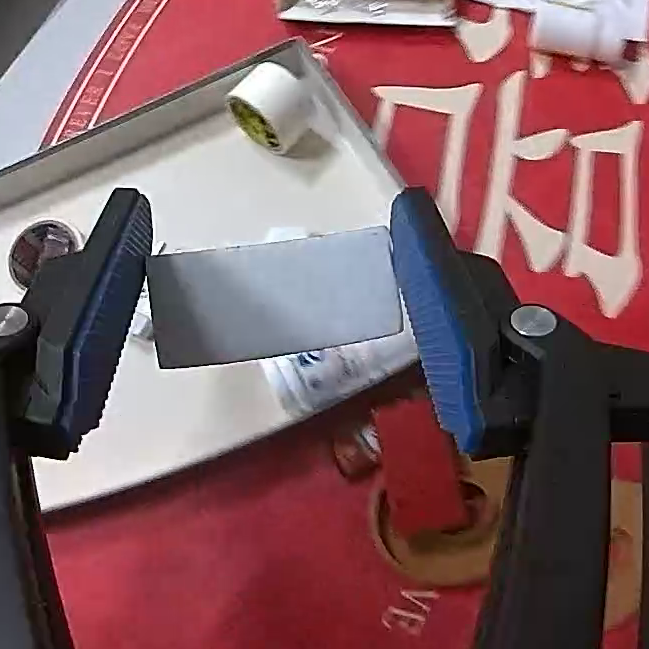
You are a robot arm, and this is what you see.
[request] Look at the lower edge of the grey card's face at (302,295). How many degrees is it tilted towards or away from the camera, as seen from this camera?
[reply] 0 degrees
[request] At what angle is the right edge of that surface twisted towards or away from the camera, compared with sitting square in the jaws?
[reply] away by 3 degrees
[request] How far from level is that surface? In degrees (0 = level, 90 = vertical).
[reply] 19 degrees
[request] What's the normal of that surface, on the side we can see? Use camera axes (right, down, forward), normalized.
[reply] [0.15, 0.05, -0.99]
